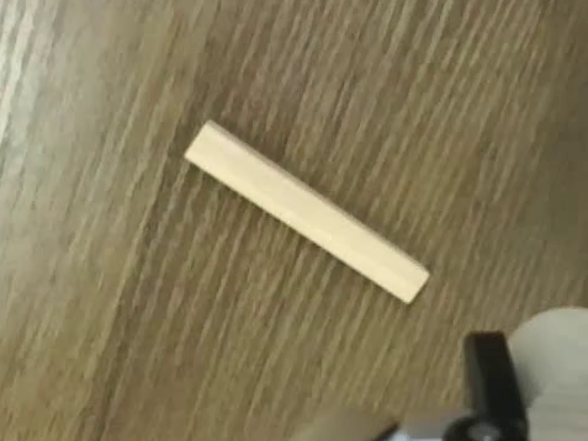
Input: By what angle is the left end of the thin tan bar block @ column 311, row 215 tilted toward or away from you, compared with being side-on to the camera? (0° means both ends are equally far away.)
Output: 6 degrees toward me.
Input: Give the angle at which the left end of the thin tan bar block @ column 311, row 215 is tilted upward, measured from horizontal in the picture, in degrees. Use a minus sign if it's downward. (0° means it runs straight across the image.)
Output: 34
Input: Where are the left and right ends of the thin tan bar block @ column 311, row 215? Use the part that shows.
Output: column 194, row 136 and column 421, row 291
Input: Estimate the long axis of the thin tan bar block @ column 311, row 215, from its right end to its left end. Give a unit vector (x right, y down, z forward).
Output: (-0.82, -0.56, -0.09)
